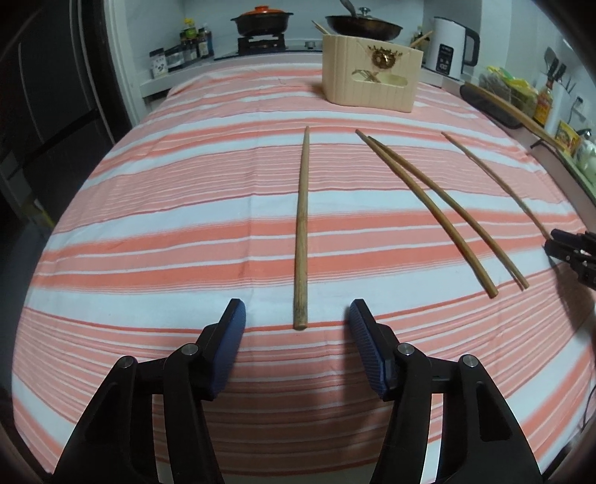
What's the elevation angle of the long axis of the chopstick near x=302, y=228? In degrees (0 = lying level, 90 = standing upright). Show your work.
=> Ends: upper x=305, y=126; lower x=298, y=330
Axis, lower to upper (right, down, forward): x=0.04, y=-0.79, z=0.62
Up: x=-0.01, y=-0.61, z=-0.79
Result: 1°.
